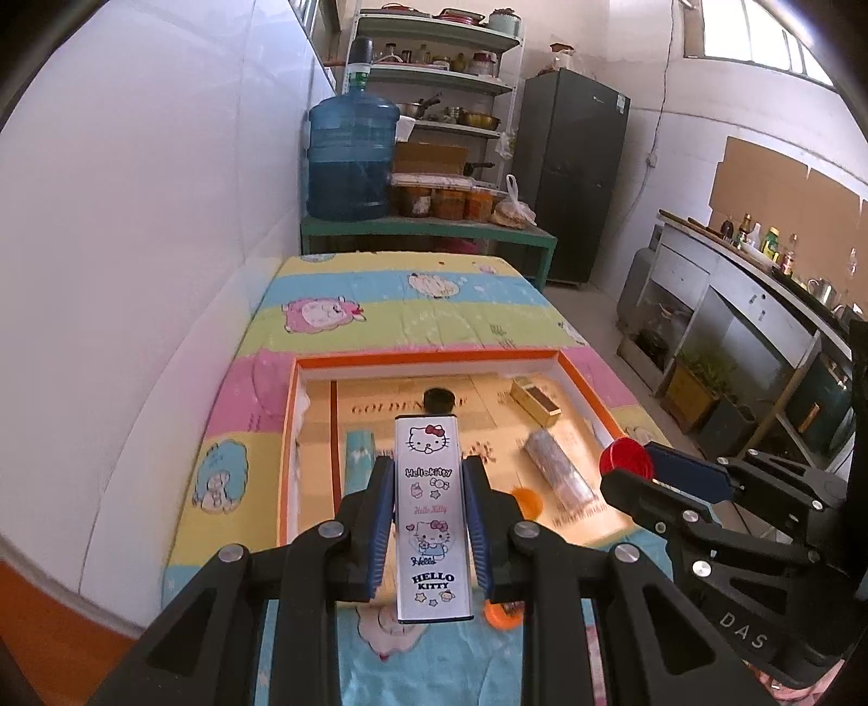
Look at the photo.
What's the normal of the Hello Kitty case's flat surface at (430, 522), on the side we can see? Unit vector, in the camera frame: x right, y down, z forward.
(0.04, -0.60, -0.80)
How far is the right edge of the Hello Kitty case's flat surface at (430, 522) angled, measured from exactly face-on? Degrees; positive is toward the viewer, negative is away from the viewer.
-2
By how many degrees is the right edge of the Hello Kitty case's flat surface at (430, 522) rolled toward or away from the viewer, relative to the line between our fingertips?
1° away from the viewer
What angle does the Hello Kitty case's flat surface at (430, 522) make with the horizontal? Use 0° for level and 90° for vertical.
18°
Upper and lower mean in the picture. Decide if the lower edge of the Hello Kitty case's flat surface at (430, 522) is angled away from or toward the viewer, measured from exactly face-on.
Toward the viewer
